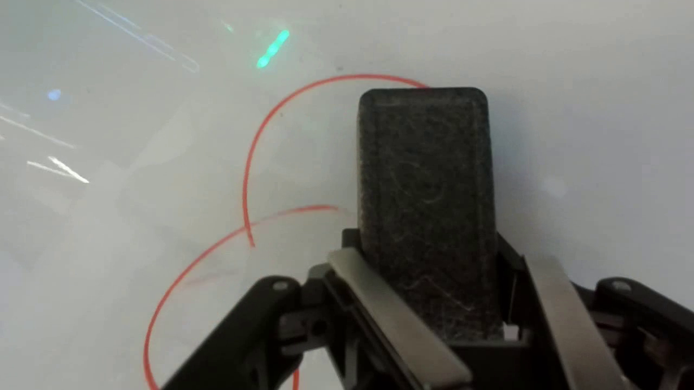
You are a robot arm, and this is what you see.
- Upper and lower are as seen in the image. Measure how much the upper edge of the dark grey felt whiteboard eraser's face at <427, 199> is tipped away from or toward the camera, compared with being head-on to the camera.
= 4 degrees away.
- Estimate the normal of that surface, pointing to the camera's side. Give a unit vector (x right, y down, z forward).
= x=-0.03, y=-0.08, z=-1.00
